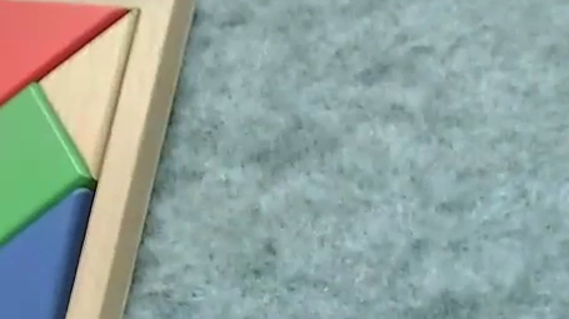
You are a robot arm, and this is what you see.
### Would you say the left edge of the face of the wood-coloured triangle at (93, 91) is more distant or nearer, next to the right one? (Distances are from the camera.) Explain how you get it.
Normal (right, down, forward): (-0.35, -0.33, -0.88)
Result: More distant

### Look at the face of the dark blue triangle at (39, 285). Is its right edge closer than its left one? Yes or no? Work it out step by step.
Normal (right, down, forward): (-0.34, -0.36, -0.87)
Result: Yes

